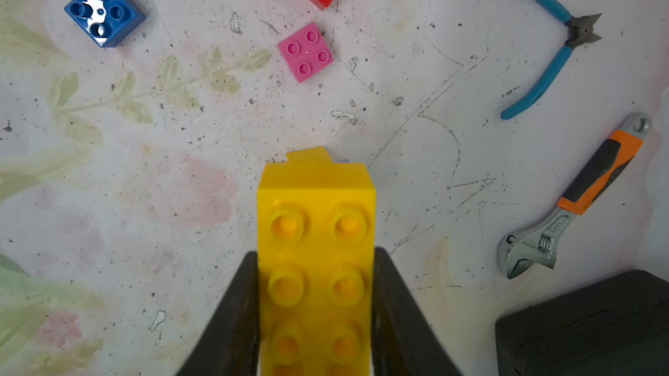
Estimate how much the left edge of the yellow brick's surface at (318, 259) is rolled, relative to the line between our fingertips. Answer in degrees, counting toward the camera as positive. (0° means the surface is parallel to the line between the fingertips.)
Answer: 3
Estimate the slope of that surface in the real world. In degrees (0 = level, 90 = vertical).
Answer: 9 degrees.
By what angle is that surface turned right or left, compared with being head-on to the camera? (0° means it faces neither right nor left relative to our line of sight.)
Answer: 5 degrees right.
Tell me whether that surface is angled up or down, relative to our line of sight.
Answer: Down.
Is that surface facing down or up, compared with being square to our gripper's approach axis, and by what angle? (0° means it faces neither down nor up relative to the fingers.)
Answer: 25 degrees up.
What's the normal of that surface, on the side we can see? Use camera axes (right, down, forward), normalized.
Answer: x=0.12, y=0.31, z=-0.94
